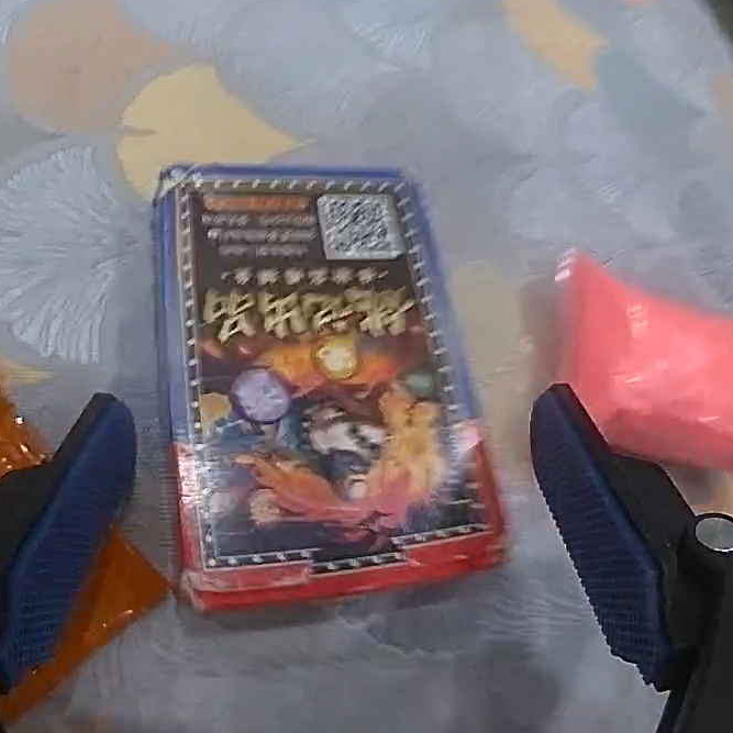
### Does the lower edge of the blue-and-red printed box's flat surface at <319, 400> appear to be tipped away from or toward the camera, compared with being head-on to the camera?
Toward the camera

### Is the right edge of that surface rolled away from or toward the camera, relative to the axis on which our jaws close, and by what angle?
13° away from the camera

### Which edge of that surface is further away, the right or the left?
The right edge

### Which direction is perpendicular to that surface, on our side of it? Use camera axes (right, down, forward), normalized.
(0.28, -0.38, -0.88)

